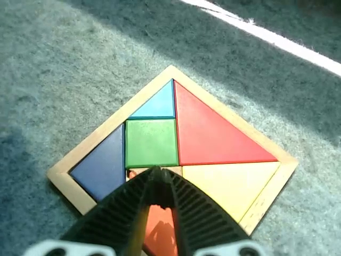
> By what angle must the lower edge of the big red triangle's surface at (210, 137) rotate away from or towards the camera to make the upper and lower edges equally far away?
turn it 23 degrees away from the camera
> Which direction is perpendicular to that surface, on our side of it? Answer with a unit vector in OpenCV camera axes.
[0.05, -0.41, -0.91]
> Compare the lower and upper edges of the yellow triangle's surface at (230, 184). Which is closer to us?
the lower edge
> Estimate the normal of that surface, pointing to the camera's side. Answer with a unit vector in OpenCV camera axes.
[0.04, -0.39, -0.92]
